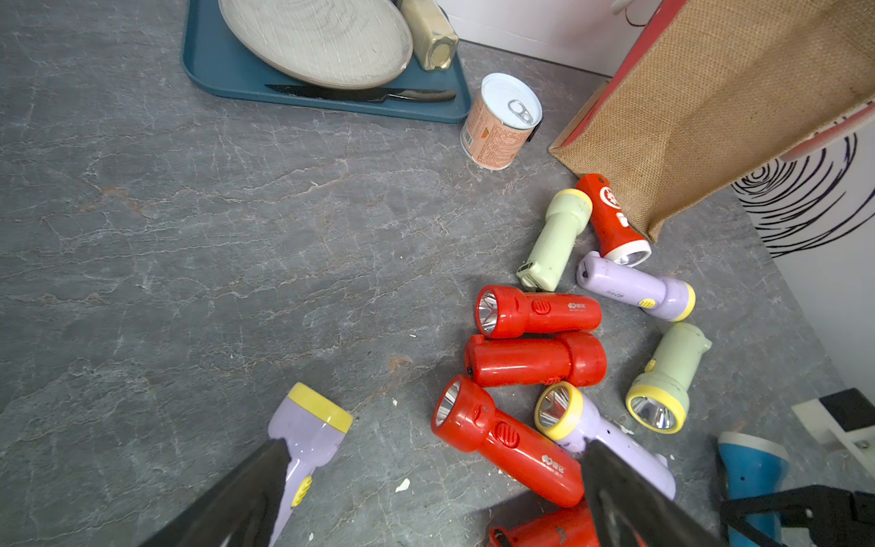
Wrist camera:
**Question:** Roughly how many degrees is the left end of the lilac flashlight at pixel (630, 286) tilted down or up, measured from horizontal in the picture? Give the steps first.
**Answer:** Ends: left (577, 267); right (693, 309)
Result: up by 20°

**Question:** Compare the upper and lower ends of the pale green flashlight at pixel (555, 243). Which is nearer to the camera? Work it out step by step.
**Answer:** Ends: lower (533, 292); upper (579, 190)
Axis, upper to lower (right, down, forward): [-0.51, 0.74, -0.44]
Result: lower

